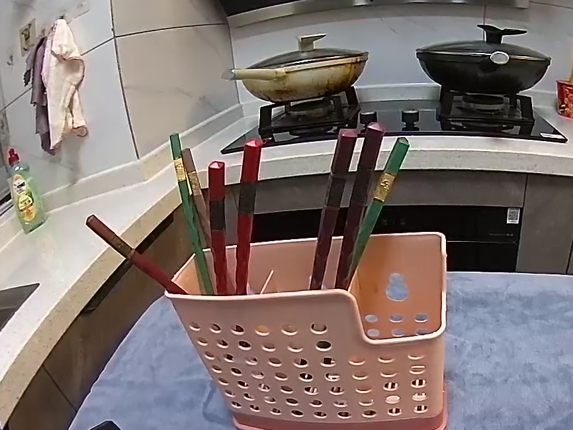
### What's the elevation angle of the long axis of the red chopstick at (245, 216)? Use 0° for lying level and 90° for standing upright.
68°

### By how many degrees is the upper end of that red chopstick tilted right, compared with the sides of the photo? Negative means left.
5

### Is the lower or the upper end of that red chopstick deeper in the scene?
the lower end

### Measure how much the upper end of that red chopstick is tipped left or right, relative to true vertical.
right by 17°

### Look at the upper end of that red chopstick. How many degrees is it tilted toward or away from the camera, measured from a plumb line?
toward the camera by 15°

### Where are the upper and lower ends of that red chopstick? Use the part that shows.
(254, 139) and (240, 294)

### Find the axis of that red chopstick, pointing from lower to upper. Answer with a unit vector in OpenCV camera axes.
(0.12, -0.82, -0.55)

